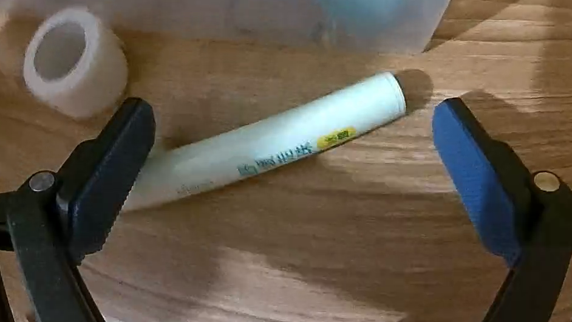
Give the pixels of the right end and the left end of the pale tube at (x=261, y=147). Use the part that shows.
(x=401, y=89) and (x=117, y=191)
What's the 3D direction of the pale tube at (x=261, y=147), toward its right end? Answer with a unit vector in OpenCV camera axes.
x=0.93, y=-0.36, z=-0.05
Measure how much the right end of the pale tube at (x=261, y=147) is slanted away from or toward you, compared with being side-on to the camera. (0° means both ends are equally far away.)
toward by 7 deg
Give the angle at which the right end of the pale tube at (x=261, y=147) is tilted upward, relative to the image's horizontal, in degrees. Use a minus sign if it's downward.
20
